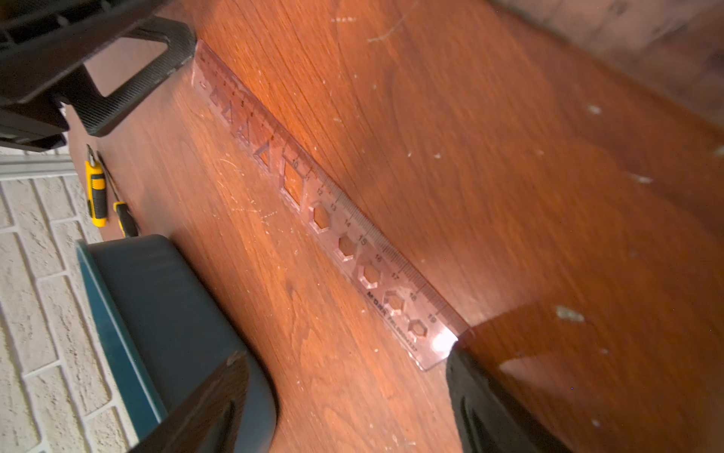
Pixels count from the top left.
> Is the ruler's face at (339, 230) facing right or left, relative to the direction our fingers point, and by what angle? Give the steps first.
Normal (right, down, forward): [-0.57, 0.22, -0.79]
Fingers: [-0.02, -0.45, 0.89]
Result: left by 37°
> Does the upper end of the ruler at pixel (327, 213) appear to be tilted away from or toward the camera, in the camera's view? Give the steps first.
Ends: upper (186, 51); lower (449, 354)
Axis, lower to upper (right, down, forward): [-0.67, -0.68, 0.30]
Result: away from the camera
